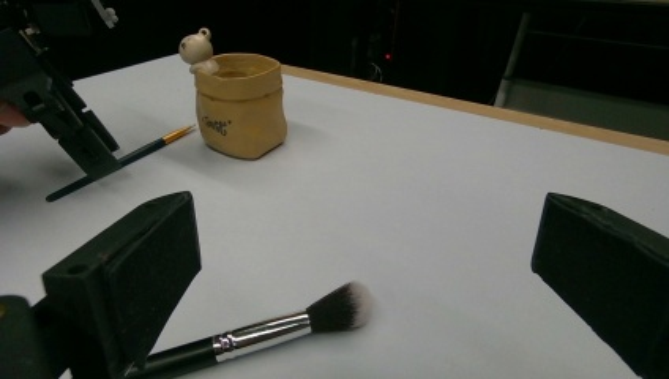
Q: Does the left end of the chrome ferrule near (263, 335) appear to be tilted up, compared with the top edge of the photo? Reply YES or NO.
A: NO
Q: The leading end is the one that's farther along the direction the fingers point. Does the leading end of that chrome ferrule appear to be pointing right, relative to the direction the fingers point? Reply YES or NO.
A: YES
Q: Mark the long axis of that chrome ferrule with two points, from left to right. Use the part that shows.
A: (213, 351) and (309, 321)
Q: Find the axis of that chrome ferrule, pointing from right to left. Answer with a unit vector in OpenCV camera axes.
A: x=-0.95, y=0.22, z=-0.23
